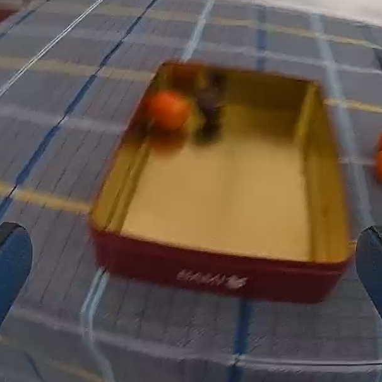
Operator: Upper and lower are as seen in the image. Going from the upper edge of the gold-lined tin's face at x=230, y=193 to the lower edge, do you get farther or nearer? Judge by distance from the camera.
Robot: Nearer.
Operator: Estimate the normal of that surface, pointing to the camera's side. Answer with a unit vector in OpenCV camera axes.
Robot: x=0.07, y=-0.68, z=-0.73
